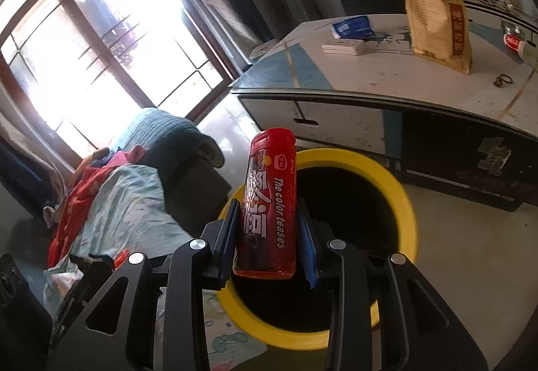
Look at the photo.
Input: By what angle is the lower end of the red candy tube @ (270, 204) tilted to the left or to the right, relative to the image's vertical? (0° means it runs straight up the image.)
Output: 4° to the left
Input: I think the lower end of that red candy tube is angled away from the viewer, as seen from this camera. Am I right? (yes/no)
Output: no
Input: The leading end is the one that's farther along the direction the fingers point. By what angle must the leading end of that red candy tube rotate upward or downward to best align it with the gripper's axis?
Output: turn it 40° downward
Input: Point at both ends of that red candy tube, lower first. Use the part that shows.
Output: (265, 280) and (275, 127)
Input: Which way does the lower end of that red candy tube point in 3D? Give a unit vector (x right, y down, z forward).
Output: x=-0.06, y=0.89, z=-0.44
